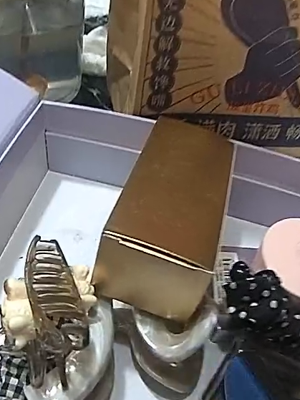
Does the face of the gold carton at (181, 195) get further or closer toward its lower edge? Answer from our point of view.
closer
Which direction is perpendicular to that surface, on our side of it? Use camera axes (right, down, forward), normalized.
x=0.26, y=-0.73, z=-0.63
